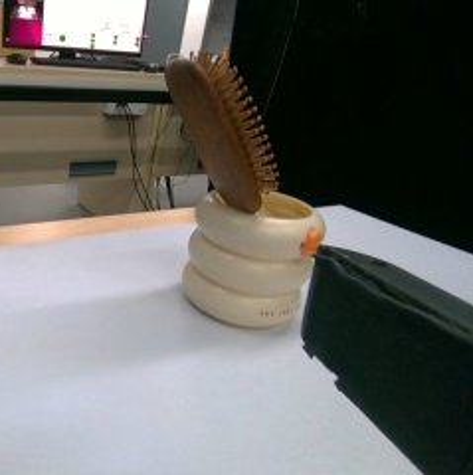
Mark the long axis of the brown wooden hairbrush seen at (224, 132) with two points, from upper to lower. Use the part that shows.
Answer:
(186, 53) and (260, 210)
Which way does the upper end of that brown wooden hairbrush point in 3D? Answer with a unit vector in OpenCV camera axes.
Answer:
[-0.37, -0.81, -0.45]
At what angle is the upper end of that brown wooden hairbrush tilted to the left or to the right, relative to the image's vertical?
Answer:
25 degrees to the left
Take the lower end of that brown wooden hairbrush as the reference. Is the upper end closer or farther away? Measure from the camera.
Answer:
closer
